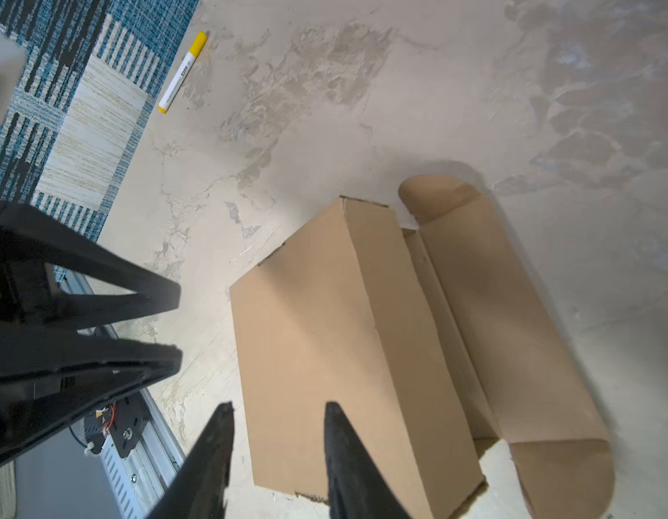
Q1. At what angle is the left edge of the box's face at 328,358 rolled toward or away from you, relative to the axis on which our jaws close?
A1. away by 55°

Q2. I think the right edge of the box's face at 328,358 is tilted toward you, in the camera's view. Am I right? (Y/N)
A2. Y

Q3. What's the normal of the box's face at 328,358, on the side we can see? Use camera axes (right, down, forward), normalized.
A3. x=-0.69, y=-0.05, z=-0.73

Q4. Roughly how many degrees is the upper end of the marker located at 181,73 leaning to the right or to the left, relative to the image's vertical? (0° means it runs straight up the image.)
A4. right by 29°

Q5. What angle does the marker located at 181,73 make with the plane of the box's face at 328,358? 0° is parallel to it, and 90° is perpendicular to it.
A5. 18°

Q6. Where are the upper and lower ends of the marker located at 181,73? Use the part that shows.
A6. 204,33 and 160,111

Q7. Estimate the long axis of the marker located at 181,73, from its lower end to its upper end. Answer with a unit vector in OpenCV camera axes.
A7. x=0.65, y=-0.74, z=-0.14

